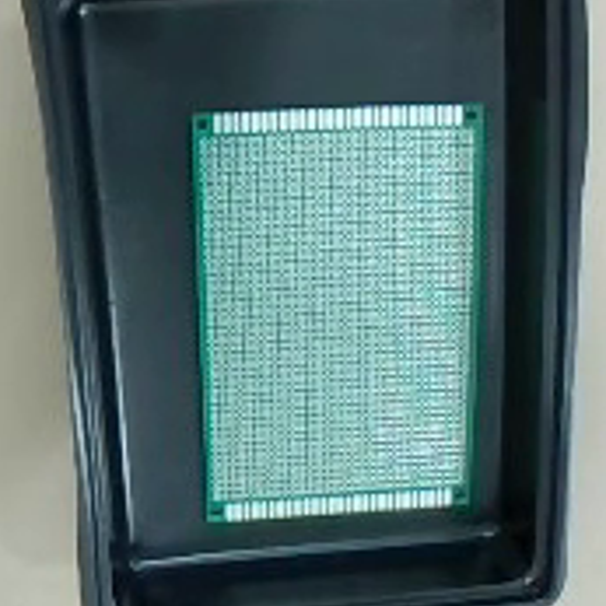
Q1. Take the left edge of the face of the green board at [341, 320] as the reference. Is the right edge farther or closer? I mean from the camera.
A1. farther

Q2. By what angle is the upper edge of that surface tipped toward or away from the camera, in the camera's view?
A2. 17 deg toward the camera

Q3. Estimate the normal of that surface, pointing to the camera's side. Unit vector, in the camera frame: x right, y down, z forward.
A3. x=0.15, y=0.28, z=-0.95

